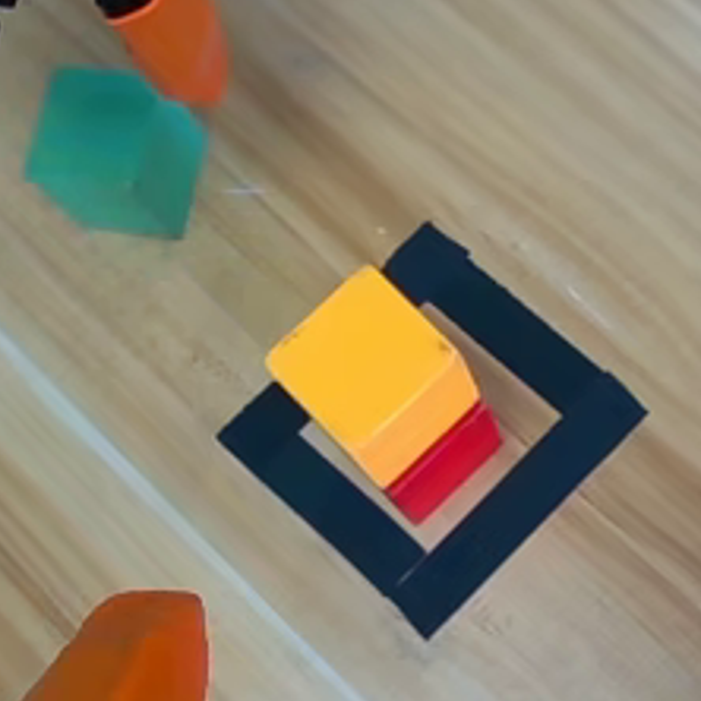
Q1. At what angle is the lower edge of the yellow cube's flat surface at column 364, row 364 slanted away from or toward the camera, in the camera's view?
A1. toward by 21°

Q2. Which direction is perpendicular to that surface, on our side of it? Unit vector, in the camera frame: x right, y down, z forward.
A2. (-0.23, -0.36, -0.90)

